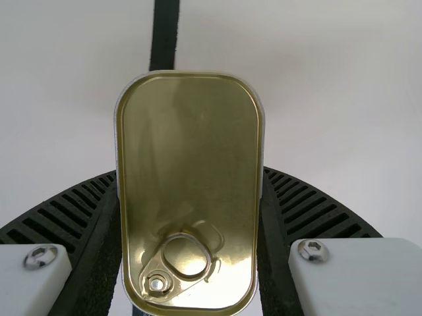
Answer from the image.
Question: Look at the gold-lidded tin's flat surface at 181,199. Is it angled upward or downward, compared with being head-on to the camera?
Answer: down

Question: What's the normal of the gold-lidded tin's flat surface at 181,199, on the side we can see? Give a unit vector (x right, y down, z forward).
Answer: x=0.00, y=0.07, z=-1.00

